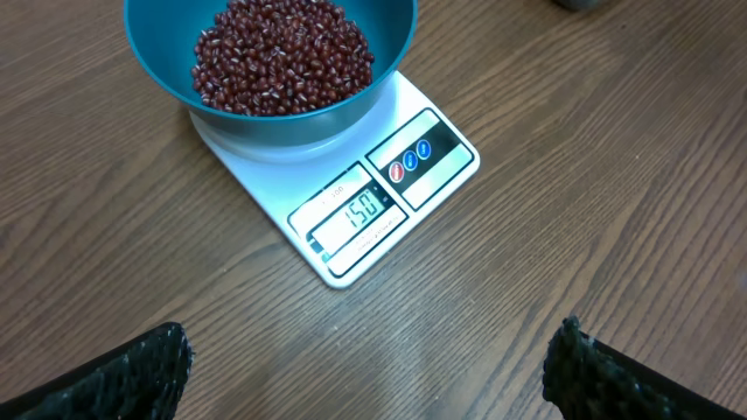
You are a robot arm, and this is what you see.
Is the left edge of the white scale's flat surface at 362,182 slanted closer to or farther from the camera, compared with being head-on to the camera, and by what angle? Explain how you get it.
Normal (right, down, forward): x=0.12, y=-0.26, z=-0.96
Result: 6 degrees closer.
